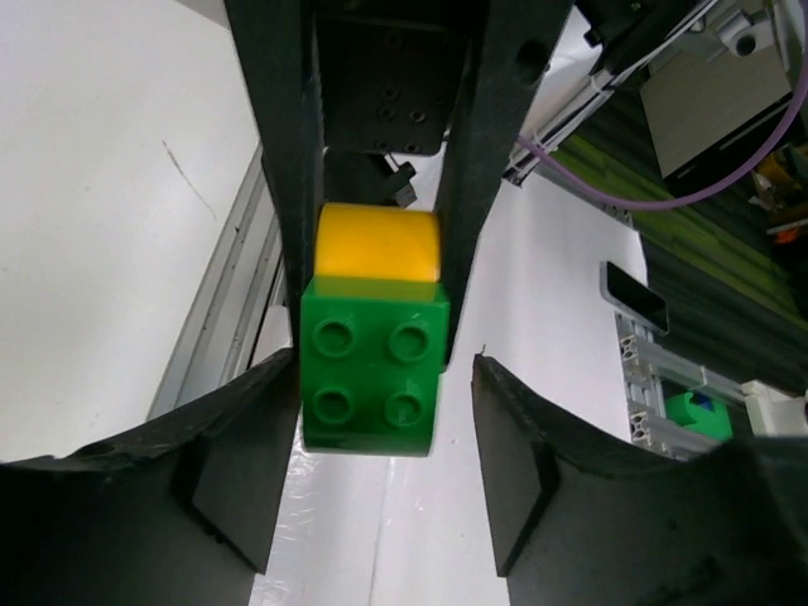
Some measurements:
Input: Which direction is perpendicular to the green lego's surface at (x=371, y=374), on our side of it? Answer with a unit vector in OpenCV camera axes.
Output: [0.00, 0.27, -0.96]
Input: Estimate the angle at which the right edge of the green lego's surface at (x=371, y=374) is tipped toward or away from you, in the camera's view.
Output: 4° toward.
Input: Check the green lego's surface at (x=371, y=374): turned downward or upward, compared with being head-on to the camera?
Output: Down.
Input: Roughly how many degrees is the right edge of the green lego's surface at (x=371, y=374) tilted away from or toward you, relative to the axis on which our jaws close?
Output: 0°.
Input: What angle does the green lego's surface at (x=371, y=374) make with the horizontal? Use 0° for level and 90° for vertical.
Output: 52°.
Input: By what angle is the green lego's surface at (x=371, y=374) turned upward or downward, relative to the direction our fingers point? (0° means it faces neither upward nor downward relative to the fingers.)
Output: 34° up.
